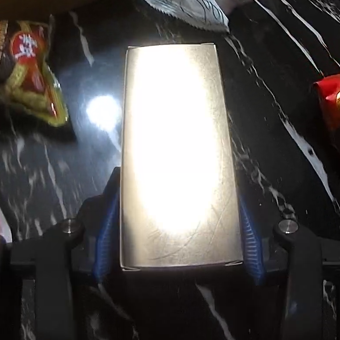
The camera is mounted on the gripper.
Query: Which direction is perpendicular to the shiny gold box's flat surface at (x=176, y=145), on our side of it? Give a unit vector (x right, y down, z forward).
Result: [-0.02, -0.28, -0.96]
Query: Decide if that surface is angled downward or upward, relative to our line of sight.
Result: upward
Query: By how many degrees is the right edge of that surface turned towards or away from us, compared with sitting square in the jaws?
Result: 1° towards us
